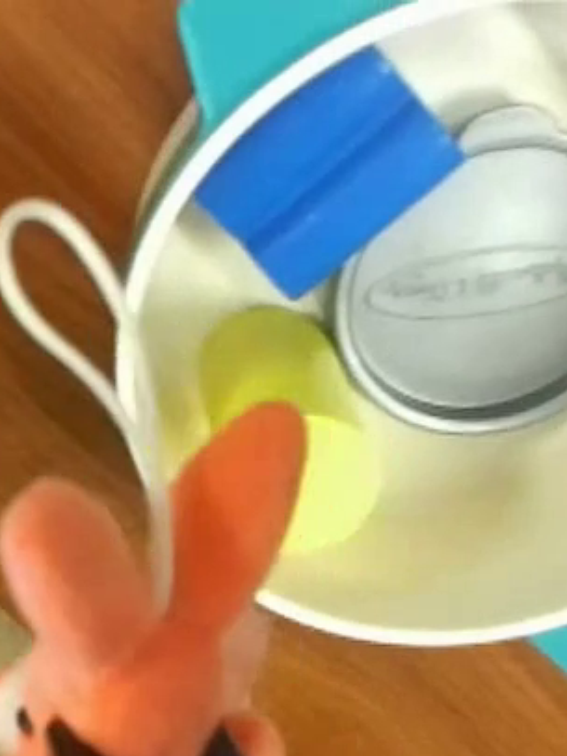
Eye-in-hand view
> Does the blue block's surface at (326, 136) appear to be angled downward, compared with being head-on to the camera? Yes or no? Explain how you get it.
Normal (right, down, forward): (0.05, 0.38, -0.92)
Result: yes
